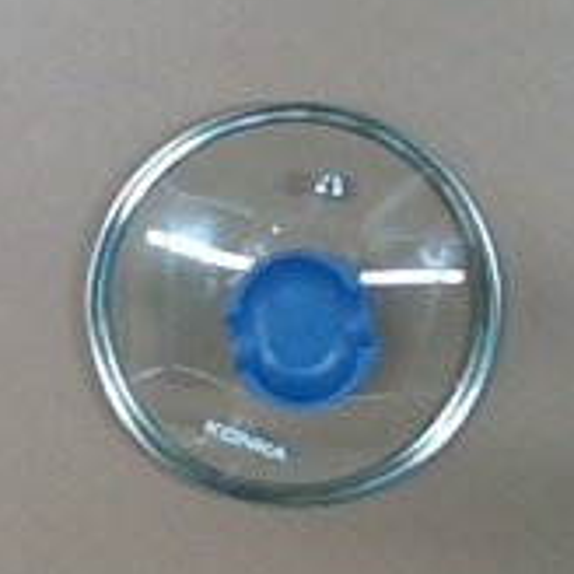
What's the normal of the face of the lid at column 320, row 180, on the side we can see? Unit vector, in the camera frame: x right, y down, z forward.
(0.07, 0.14, -0.99)

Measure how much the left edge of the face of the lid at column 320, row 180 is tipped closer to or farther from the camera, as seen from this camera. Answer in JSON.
{"direction": "closer", "degrees": 6}

